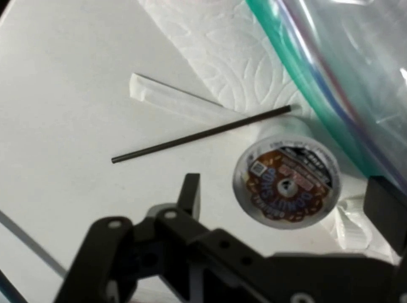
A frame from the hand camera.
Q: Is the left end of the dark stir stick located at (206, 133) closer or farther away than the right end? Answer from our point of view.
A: Farther away
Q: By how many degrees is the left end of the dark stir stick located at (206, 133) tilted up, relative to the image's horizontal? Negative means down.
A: -17
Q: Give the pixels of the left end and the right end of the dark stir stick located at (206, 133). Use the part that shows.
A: (111, 161) and (297, 106)
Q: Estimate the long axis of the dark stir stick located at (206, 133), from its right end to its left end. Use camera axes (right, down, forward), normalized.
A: x=-0.90, y=0.25, z=0.36
